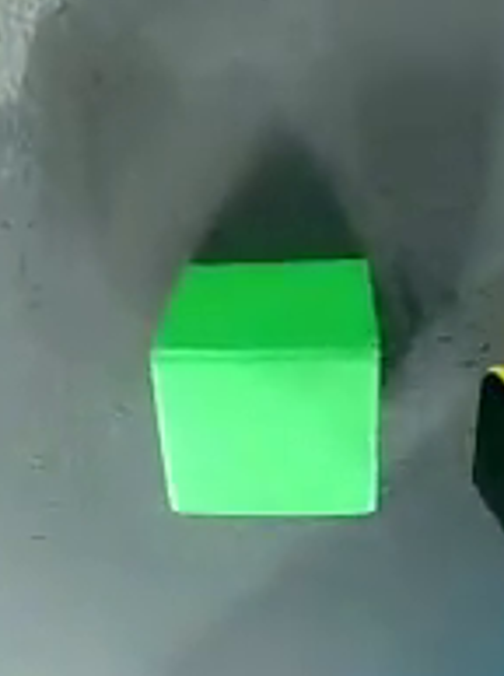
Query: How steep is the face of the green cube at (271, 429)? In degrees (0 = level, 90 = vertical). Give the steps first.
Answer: Normal (right, down, forward): x=-0.13, y=0.45, z=-0.89
Up: x=-0.12, y=0.48, z=-0.87
Result: 2 degrees
